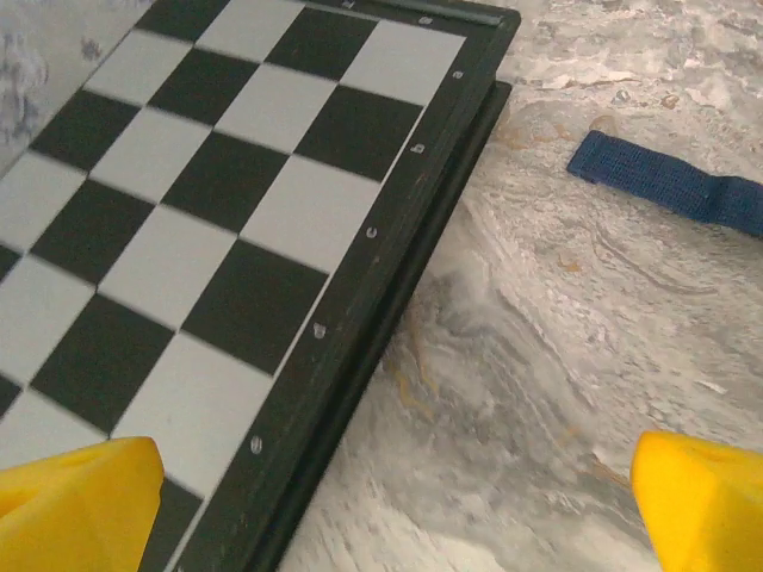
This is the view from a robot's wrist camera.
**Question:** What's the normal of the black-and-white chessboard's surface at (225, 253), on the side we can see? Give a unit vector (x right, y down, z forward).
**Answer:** (-0.14, -0.39, -0.91)

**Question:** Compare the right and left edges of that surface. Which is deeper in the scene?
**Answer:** The left edge

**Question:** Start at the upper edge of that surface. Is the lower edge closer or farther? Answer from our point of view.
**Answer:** Closer

